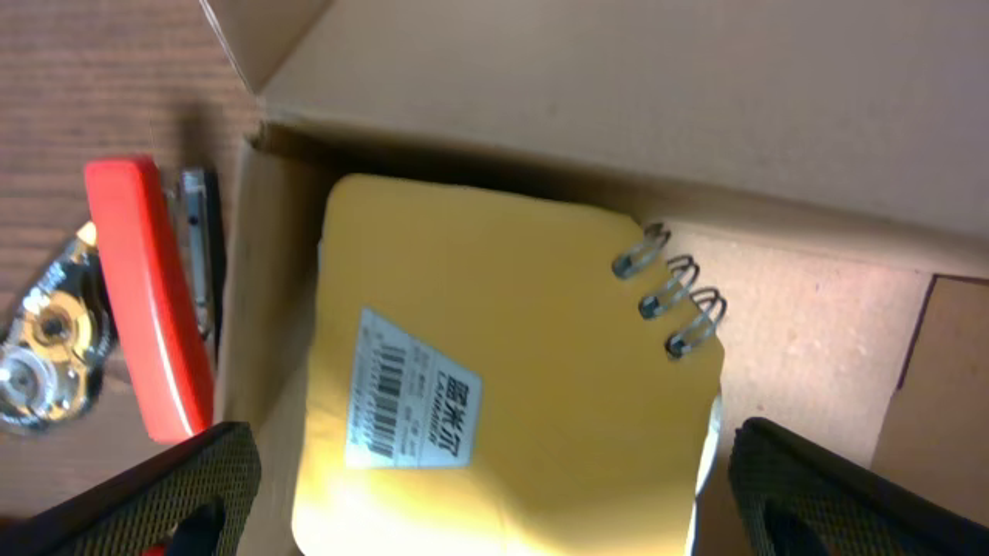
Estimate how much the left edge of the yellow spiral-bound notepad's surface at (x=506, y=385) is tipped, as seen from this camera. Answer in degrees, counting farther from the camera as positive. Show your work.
Normal (right, down, forward): (-0.10, -0.04, -0.99)
Result: 5

